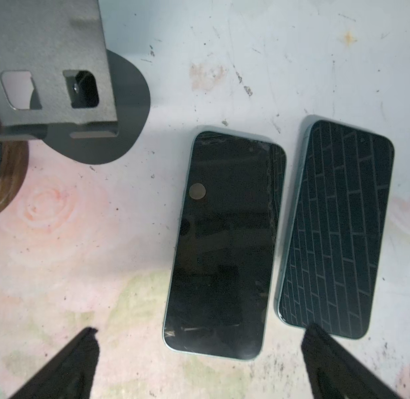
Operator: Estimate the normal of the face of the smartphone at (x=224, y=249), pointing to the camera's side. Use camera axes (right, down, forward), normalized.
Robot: [0.11, -0.10, -0.99]
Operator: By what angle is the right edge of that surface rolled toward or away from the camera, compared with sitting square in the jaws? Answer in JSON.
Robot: {"direction": "away", "degrees": 4}
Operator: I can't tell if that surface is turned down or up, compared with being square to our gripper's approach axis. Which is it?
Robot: Up.
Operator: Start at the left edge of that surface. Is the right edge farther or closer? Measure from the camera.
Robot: Farther.
